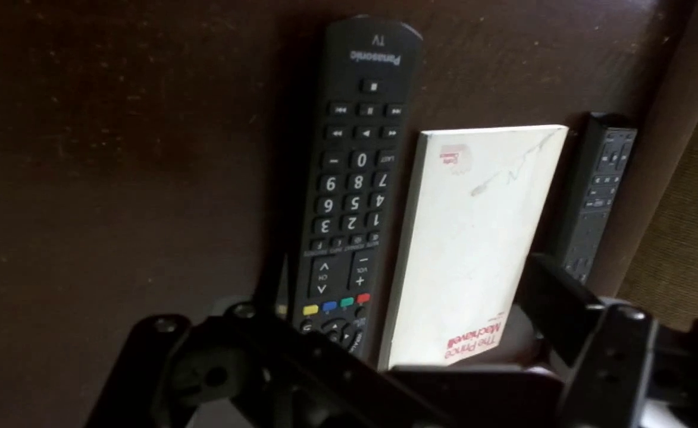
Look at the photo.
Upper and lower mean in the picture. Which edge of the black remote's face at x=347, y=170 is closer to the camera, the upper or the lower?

Upper

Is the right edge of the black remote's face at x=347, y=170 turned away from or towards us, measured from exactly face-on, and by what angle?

33 degrees away

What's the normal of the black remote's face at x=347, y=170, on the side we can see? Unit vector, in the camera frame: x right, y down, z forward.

x=0.53, y=0.39, z=-0.76

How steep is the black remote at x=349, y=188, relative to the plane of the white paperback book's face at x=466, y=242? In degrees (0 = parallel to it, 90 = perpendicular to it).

0 degrees

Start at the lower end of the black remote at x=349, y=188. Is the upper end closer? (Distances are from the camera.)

Yes

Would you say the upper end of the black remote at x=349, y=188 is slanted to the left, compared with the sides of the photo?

No

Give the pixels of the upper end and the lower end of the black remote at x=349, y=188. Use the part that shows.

x=374, y=16 and x=326, y=350

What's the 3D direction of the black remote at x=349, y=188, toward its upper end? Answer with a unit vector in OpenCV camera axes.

x=0.13, y=-0.91, z=-0.38

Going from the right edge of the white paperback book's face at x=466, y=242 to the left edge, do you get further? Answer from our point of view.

No

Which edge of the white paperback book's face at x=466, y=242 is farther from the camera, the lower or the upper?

Lower

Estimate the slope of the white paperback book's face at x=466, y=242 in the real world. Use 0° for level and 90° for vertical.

1 degree

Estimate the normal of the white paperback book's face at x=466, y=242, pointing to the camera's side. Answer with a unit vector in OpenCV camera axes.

x=0.52, y=0.39, z=-0.76

